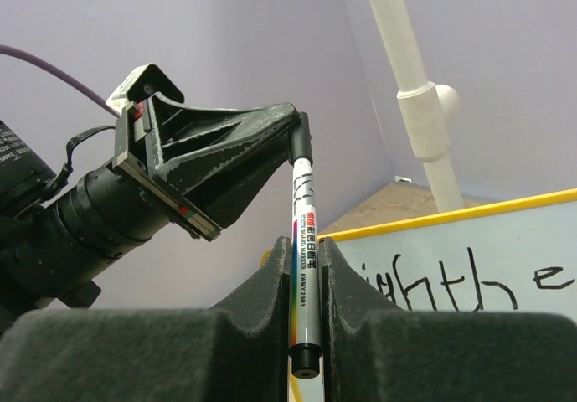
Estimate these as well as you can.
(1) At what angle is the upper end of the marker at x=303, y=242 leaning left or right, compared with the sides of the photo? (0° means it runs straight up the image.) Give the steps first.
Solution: Ends: upper x=301, y=113; lower x=306, y=378
Result: 1° left.
